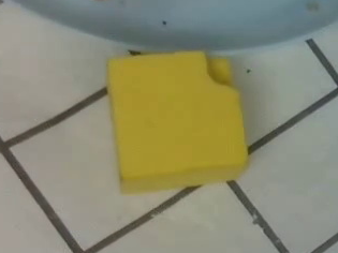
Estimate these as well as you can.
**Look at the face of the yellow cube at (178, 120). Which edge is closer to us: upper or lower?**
Lower.

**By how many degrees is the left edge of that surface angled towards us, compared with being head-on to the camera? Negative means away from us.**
3

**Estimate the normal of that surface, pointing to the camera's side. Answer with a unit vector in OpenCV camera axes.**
(0.05, -0.23, -0.97)

